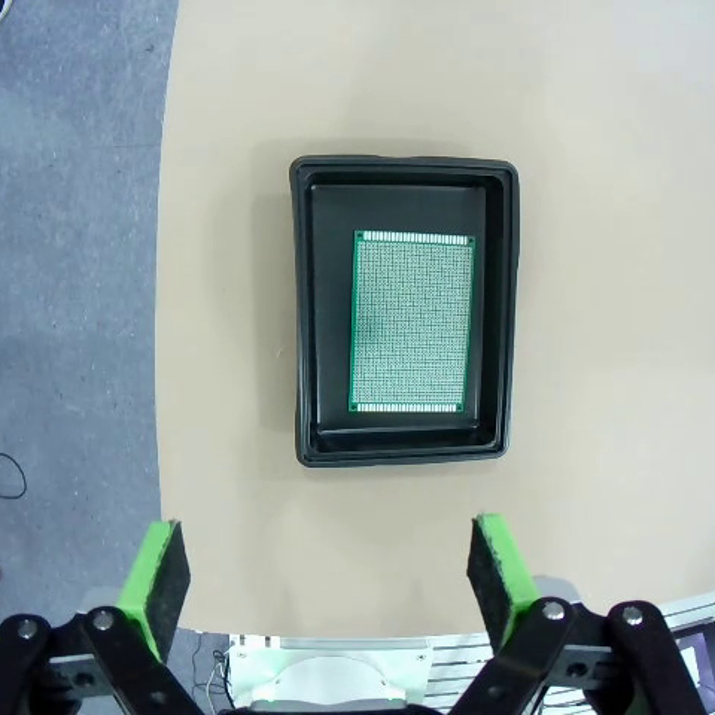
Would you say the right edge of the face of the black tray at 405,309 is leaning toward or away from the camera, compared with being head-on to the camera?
away from the camera
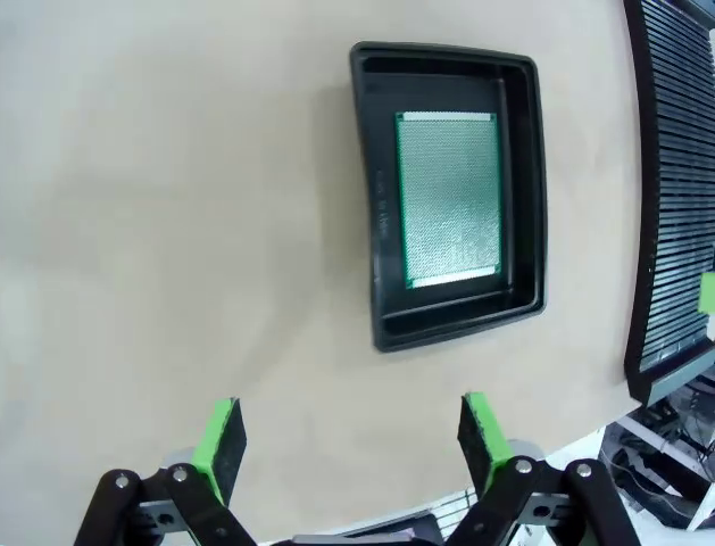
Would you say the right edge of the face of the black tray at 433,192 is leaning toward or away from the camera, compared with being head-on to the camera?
away from the camera
